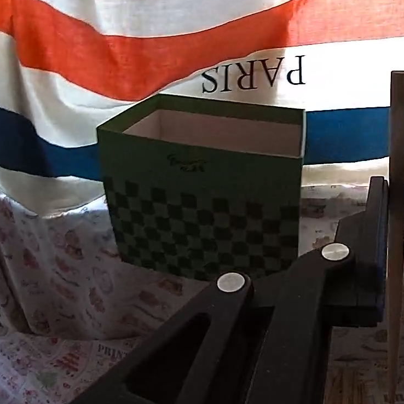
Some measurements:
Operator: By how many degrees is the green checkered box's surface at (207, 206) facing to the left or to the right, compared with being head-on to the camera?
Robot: 19° to the left.
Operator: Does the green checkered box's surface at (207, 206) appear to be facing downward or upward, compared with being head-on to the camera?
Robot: Downward.
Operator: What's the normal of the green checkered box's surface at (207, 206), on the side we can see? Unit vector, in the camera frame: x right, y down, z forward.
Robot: x=-0.29, y=0.50, z=-0.81
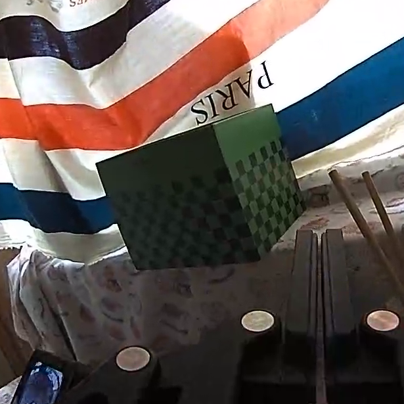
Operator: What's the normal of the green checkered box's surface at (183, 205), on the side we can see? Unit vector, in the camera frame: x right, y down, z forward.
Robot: x=-0.54, y=0.35, z=-0.77
